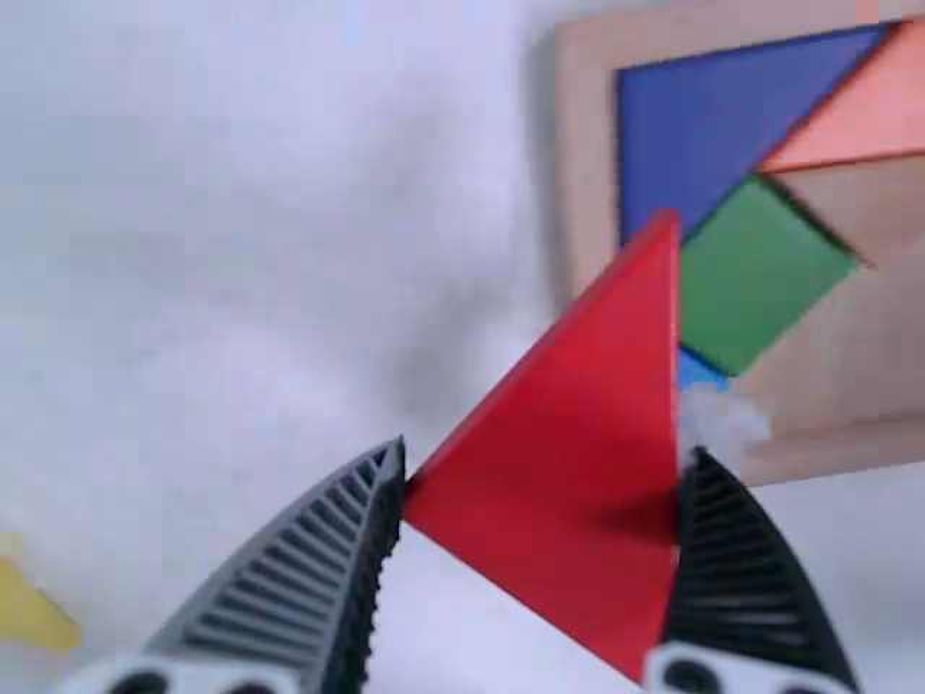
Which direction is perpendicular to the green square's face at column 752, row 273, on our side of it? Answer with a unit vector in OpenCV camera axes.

[0.01, 0.50, -0.86]

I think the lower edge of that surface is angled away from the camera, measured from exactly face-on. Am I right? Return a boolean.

true

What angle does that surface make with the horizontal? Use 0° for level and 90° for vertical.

1 deg

